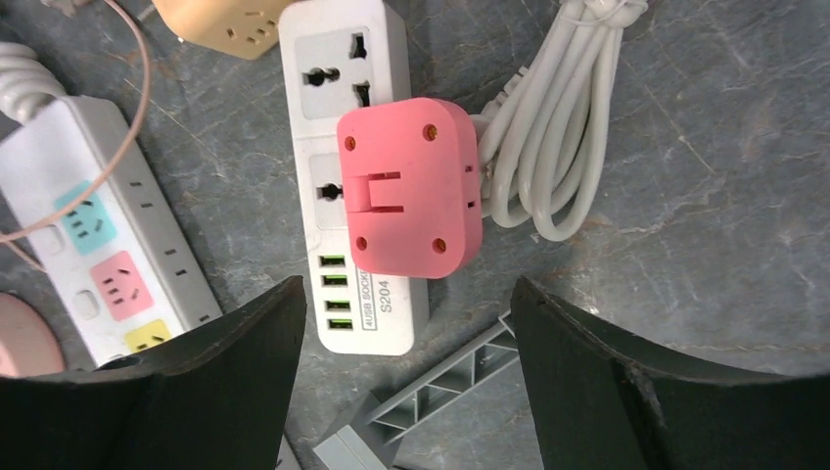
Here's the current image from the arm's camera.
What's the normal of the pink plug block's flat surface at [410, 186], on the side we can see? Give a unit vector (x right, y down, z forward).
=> [-0.55, 0.19, -0.82]
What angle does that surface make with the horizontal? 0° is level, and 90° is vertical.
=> 19°.
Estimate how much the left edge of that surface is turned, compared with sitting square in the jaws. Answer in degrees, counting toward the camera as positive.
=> -33
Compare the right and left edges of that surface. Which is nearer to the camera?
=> Right.
